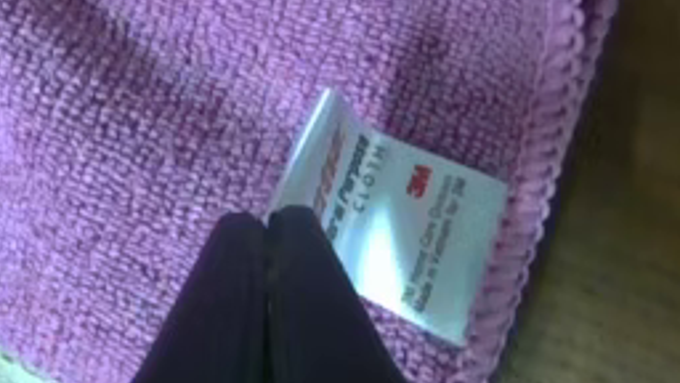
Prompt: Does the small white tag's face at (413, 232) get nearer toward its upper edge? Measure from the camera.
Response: Yes.

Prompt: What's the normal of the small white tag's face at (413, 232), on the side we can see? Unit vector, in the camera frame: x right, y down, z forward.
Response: x=-0.20, y=0.16, z=-0.97

